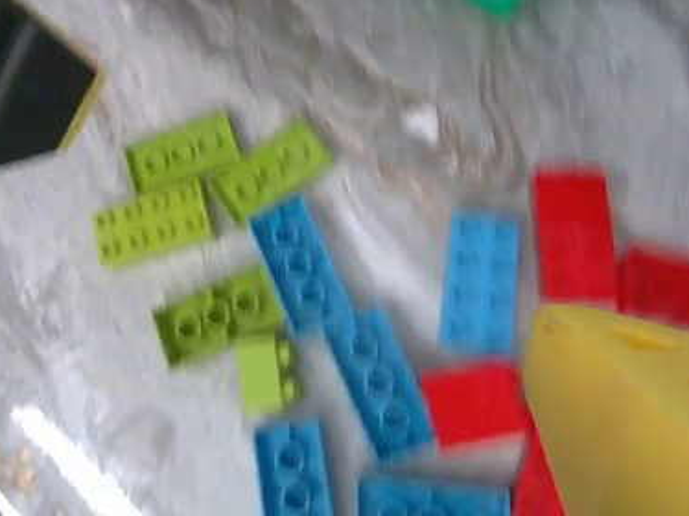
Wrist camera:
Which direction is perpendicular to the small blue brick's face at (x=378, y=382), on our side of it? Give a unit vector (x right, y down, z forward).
(-0.11, -0.15, -0.98)

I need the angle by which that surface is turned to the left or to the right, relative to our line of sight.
4° left.

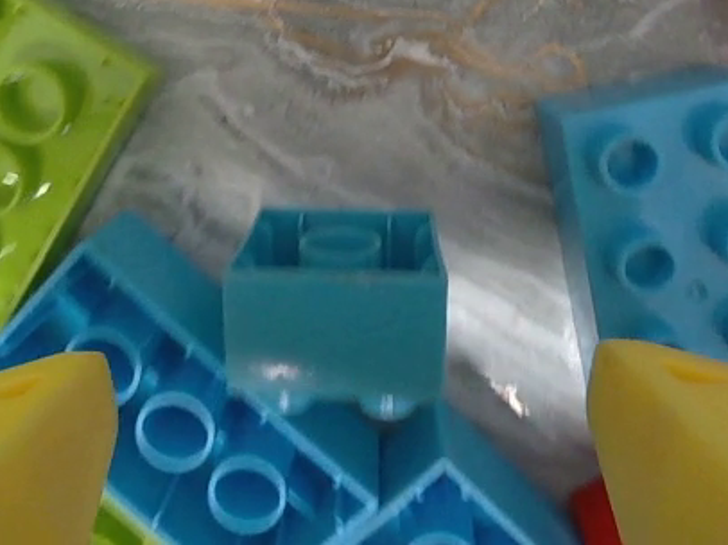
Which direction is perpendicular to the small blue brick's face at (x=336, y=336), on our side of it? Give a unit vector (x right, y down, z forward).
(-0.02, 0.36, -0.93)

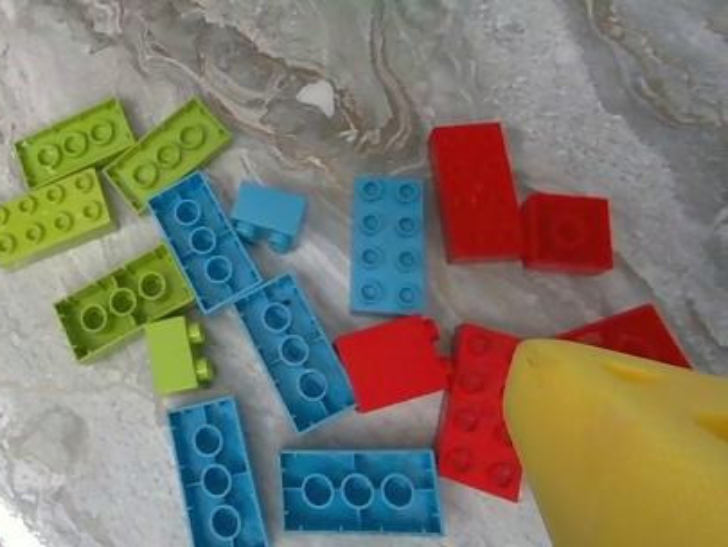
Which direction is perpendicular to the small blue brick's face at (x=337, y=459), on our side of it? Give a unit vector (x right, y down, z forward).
(0.08, -0.32, -0.95)

